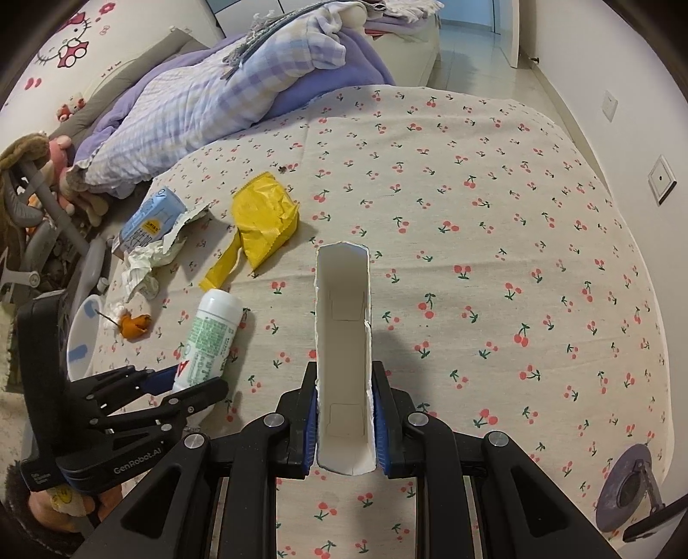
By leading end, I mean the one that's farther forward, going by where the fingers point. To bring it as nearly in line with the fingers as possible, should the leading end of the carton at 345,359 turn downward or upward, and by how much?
turn it downward by 57 deg
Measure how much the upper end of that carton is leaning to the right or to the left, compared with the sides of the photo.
0 deg
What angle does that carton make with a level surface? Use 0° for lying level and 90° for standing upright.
4 deg
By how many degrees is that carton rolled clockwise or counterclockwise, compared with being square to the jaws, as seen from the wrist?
counterclockwise by 1 deg
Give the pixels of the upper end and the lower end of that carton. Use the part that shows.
344,242 and 346,475
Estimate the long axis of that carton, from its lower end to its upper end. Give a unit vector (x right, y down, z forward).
[-0.01, -0.92, 0.40]
